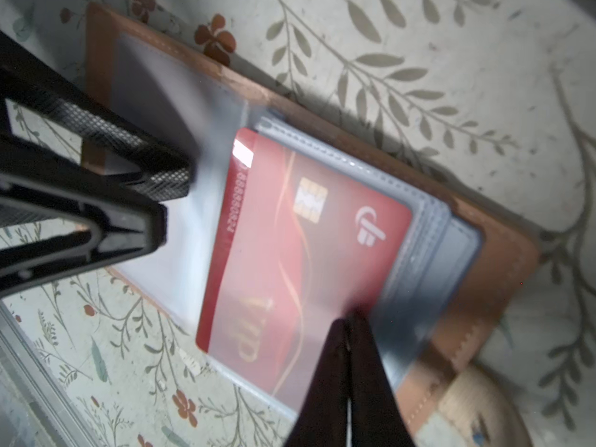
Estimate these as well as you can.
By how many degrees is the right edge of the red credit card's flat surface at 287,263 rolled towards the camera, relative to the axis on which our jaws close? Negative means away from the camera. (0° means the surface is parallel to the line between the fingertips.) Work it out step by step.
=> Normal (right, down, forward): x=-0.48, y=0.37, z=-0.79
Line between the fingertips: x=0.98, y=0.02, z=-0.17
Result: 19
